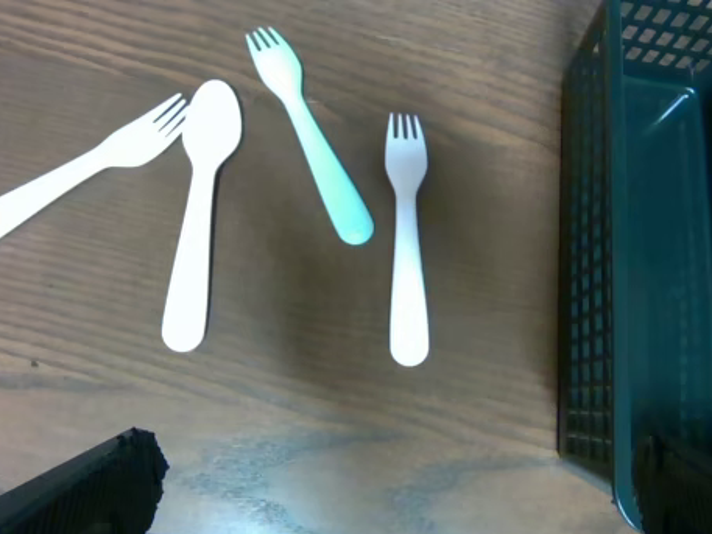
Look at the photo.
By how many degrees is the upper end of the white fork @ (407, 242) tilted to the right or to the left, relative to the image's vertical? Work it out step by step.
Ends: upper (406, 114); lower (408, 366)
Result: 0 degrees
